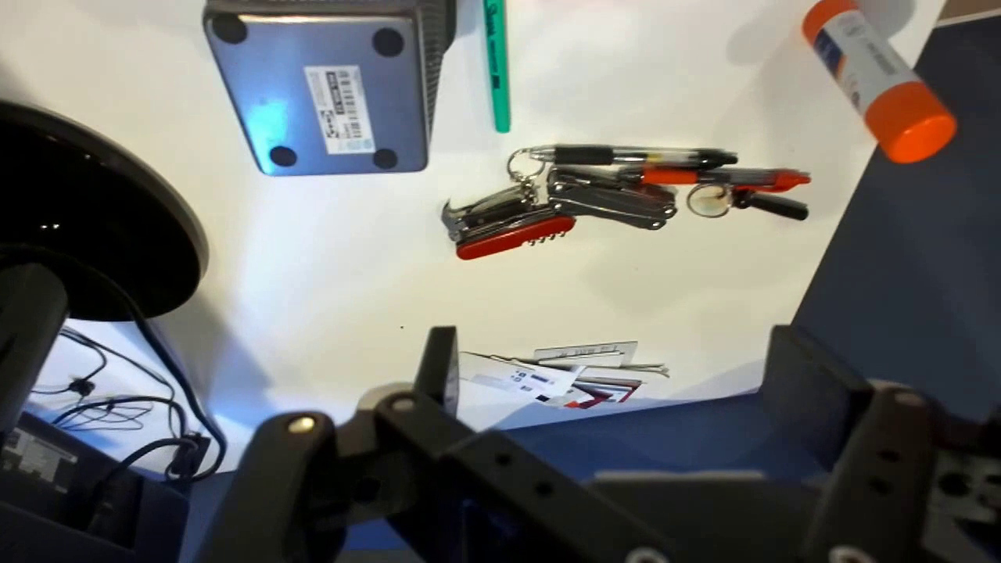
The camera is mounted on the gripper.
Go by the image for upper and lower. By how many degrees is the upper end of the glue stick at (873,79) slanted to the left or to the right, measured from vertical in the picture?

to the left by 38 degrees

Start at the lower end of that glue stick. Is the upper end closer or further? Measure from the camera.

further

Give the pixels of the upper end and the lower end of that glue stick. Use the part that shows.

(815,5) and (932,154)

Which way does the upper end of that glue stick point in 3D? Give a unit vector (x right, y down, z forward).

[-0.11, -0.81, 0.58]

